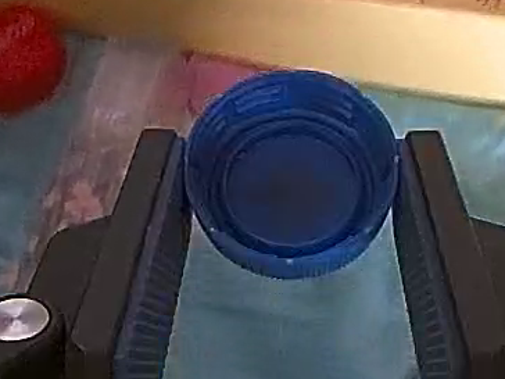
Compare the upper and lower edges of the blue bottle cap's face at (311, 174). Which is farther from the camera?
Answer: Upper
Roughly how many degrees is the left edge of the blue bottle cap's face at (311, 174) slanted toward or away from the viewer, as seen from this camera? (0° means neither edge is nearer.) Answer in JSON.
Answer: {"direction": "away", "degrees": 14}
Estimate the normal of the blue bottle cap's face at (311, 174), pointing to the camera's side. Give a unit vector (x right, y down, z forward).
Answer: (-0.30, -0.17, -0.94)
